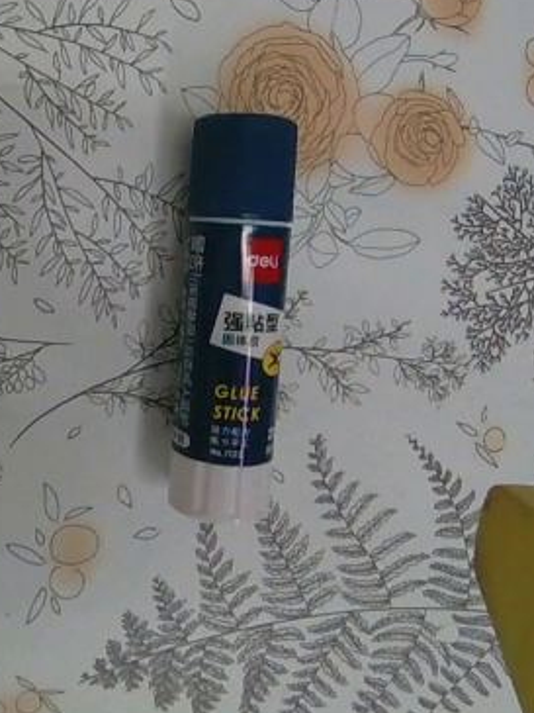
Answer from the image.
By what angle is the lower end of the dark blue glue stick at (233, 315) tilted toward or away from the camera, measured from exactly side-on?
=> Away by 7 degrees
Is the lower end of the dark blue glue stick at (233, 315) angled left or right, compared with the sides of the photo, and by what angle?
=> Left by 3 degrees
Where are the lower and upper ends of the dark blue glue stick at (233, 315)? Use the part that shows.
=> (221, 522) and (244, 115)
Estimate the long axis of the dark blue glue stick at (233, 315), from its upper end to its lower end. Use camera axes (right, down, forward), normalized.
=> (-0.07, 0.98, 0.16)
